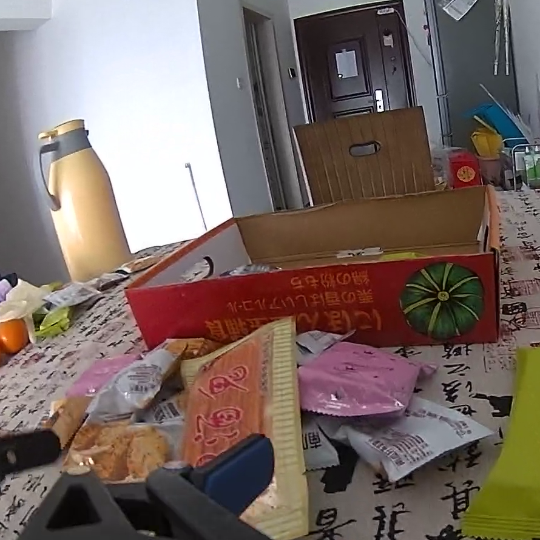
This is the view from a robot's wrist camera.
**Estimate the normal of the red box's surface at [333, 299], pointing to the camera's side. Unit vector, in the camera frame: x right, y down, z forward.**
[-0.40, 0.41, -0.82]

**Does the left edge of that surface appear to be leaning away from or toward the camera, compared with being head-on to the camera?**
away

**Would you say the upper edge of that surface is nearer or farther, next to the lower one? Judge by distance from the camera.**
nearer

